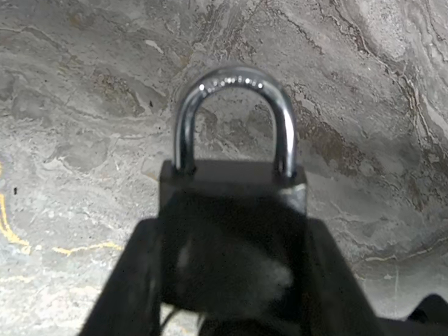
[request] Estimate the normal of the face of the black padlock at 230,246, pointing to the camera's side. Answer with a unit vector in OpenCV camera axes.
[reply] [-0.04, 0.39, -0.92]
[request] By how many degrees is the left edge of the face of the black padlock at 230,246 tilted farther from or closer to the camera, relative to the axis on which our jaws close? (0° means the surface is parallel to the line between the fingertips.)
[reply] farther by 2 degrees
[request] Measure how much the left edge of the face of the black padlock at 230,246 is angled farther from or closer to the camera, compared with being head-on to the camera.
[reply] farther by 2 degrees
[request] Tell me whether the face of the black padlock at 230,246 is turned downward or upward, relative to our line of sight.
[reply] down
